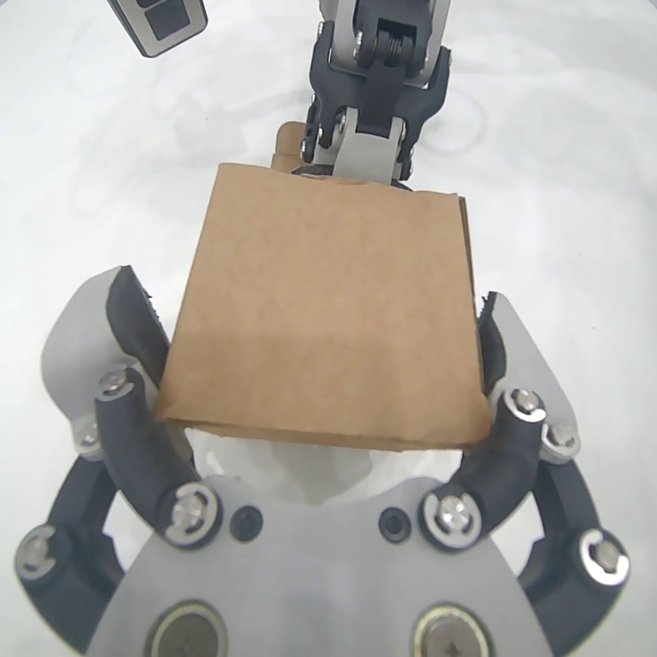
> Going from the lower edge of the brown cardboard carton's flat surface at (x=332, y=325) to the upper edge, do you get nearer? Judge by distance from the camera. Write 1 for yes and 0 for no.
0
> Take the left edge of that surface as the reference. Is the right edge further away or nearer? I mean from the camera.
further away
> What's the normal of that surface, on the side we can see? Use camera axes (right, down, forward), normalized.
x=0.12, y=-0.31, z=-0.94
